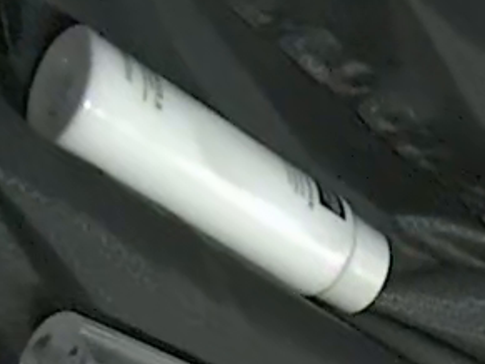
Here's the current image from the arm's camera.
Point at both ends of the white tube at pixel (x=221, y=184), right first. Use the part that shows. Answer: (x=382, y=288) and (x=40, y=65)
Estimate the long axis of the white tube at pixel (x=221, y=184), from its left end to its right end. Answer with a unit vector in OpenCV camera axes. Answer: x=0.74, y=0.43, z=0.52
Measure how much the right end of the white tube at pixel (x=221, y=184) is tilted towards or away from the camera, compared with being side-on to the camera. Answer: 31° away
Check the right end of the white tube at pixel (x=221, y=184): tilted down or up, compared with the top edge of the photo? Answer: down
